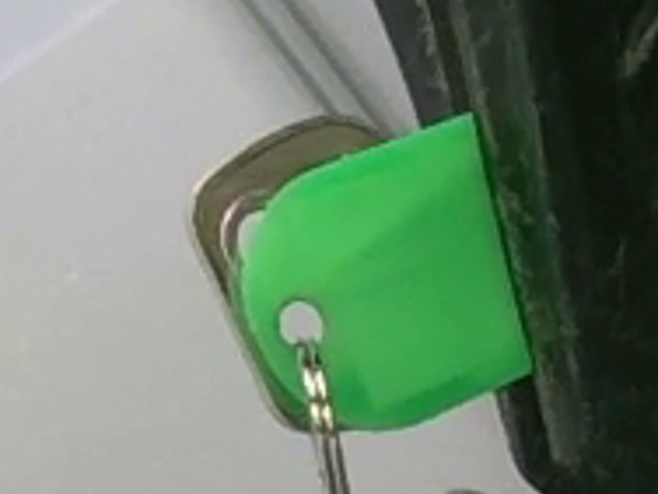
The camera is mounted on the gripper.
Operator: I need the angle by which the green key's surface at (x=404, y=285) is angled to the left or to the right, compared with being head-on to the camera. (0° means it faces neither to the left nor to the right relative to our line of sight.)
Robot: Right by 30 degrees
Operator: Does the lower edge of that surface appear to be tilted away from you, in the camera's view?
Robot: No
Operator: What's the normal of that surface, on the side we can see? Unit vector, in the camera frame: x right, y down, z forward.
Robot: x=0.45, y=-0.23, z=-0.86
